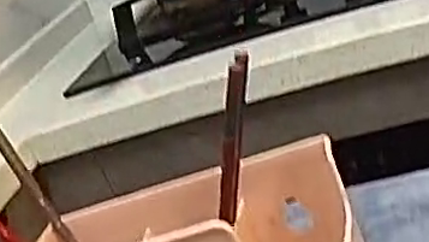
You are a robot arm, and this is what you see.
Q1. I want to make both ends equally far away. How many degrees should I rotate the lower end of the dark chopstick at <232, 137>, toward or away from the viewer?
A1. turn it 25 degrees toward the viewer

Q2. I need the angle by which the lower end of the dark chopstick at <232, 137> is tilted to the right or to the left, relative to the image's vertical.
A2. 4 degrees to the left

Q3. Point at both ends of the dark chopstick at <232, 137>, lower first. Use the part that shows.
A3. <227, 224> and <238, 51>

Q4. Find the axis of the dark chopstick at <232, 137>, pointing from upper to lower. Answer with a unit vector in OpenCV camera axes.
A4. x=-0.05, y=0.92, z=0.40

